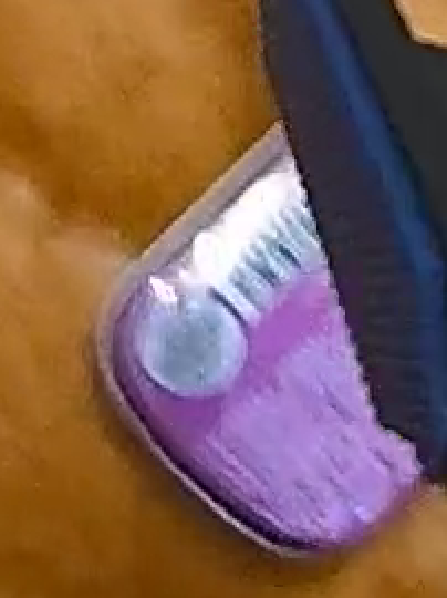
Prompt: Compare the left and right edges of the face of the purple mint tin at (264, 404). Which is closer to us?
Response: Left

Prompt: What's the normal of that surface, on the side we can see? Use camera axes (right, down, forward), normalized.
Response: [0.30, -0.05, -0.95]

